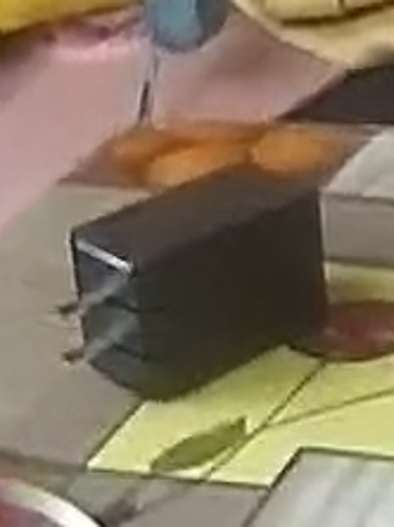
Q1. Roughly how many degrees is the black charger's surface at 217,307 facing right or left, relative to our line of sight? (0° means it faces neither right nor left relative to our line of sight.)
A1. Right by 30 degrees

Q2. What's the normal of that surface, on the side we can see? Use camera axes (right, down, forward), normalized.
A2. (0.49, 0.08, -0.87)

